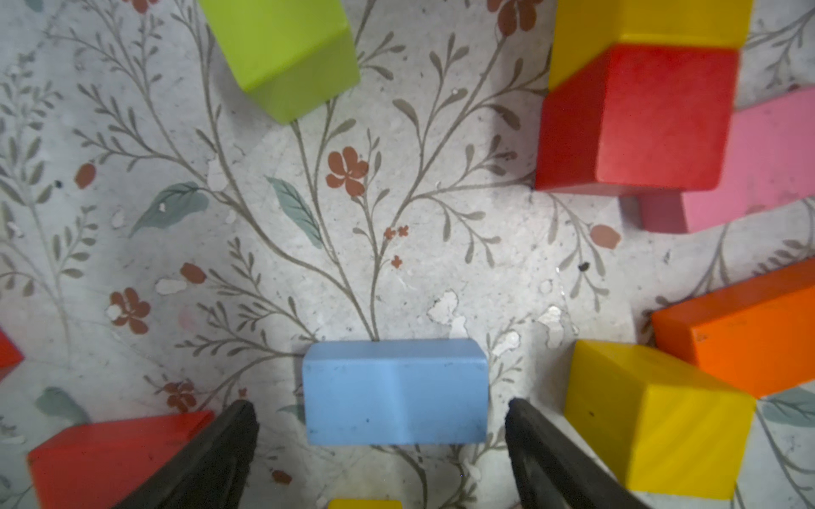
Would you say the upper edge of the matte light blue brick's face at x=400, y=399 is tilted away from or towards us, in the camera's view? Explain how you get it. Normal (right, down, forward): [-0.07, 0.09, -0.99]
Result: towards us
